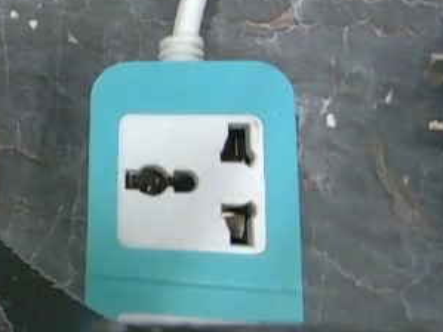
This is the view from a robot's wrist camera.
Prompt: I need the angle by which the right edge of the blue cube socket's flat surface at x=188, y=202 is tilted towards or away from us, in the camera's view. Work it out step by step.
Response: Normal (right, down, forward): x=0.15, y=-0.16, z=-0.98
Result: away by 6 deg

